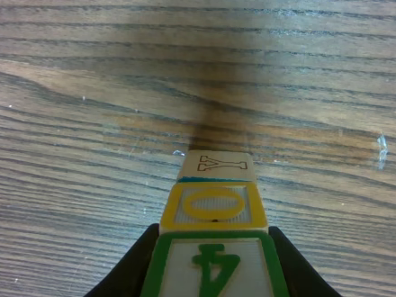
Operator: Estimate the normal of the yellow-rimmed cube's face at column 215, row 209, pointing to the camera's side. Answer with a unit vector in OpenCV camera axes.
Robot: (0.03, -0.94, -0.35)
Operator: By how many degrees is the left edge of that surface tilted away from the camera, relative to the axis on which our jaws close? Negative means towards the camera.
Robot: -3
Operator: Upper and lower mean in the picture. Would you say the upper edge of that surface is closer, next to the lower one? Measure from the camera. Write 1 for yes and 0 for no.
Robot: 0
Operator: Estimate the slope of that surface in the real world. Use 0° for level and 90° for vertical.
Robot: 88°
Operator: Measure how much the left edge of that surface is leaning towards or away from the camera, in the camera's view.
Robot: Towards the camera by 5°
